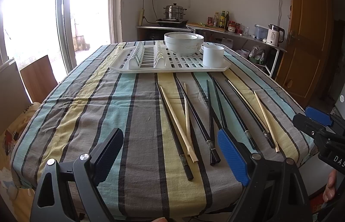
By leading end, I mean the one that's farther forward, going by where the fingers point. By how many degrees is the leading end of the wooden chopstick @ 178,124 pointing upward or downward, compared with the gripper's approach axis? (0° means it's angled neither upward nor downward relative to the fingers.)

19 degrees upward

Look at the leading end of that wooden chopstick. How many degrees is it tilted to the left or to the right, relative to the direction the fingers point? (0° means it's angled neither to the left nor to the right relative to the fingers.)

18 degrees to the left

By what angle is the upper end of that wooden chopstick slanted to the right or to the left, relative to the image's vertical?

25 degrees to the left

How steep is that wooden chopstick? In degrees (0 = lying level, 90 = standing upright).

0 degrees

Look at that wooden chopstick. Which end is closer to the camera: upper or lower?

The lower end

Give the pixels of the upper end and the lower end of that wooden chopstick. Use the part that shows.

160,86 and 196,161

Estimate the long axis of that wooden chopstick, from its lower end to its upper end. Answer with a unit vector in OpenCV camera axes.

(-0.31, -0.65, 0.70)

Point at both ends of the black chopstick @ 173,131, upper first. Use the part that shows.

157,82 and 191,180

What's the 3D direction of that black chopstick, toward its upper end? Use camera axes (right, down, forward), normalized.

(-0.25, -0.65, 0.72)

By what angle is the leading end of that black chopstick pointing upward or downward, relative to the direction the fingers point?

19 degrees upward

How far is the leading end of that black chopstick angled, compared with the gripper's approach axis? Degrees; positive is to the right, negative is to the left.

-14

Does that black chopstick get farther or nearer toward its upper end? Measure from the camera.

Farther

